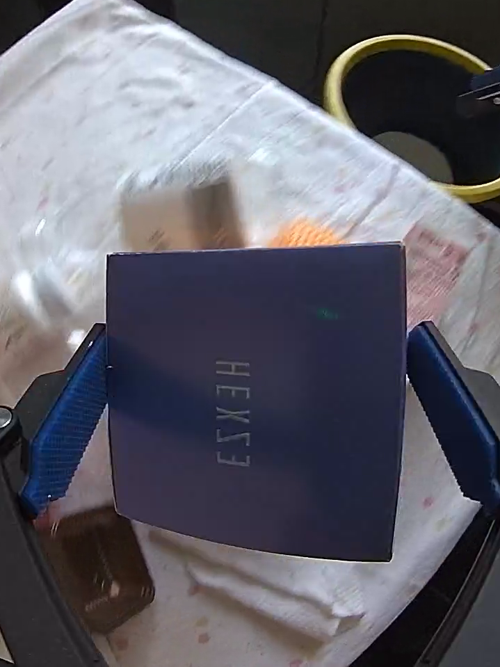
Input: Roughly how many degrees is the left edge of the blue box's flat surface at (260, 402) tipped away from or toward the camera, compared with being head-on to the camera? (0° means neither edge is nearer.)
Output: 19 degrees away
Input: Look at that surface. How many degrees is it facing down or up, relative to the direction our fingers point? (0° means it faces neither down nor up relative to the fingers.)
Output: 28 degrees up
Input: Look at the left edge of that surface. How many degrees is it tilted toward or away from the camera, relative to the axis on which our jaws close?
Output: 20 degrees away
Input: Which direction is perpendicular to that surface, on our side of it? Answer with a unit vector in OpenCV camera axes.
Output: x=-0.35, y=0.04, z=-0.94
